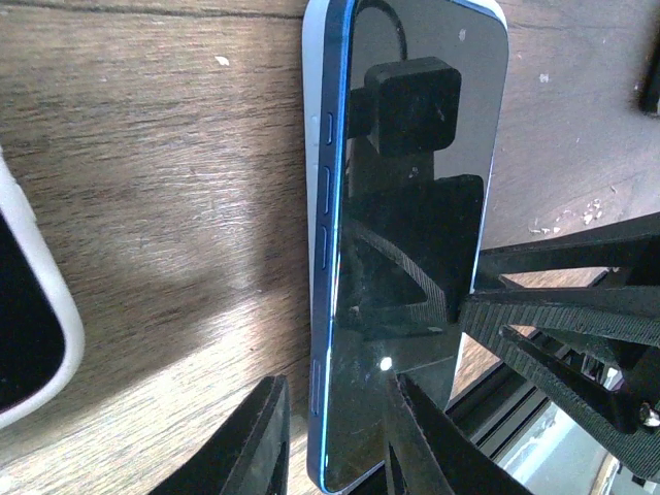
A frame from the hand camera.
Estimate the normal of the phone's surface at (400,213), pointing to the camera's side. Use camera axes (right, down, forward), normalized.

(0.62, 0.25, -0.74)

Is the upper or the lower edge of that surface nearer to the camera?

upper

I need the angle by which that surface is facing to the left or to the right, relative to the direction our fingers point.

39 deg right

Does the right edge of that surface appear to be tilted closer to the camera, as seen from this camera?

no

